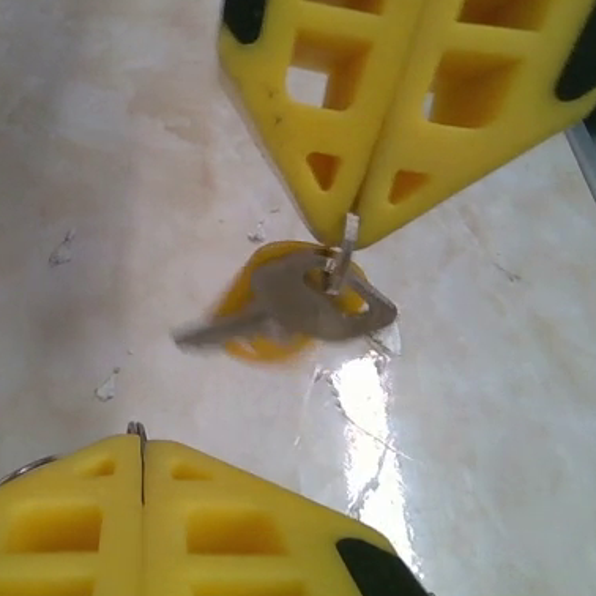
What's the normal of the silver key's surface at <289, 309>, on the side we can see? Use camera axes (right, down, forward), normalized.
[0.29, -0.47, -0.83]
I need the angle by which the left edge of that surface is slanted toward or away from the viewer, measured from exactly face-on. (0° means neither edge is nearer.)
toward by 18°
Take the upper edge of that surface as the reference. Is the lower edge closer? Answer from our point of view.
yes
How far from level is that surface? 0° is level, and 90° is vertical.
1°
